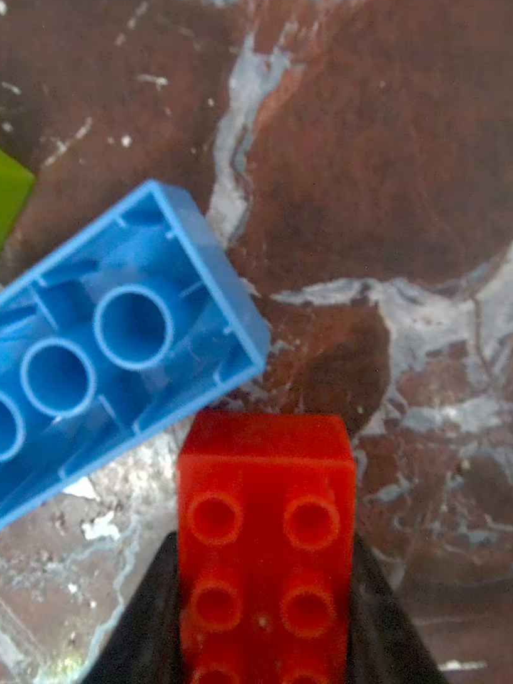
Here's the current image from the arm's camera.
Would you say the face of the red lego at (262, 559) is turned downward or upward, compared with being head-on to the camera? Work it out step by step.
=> Normal (right, down, forward): [-0.05, 0.15, -0.99]
Result: Down
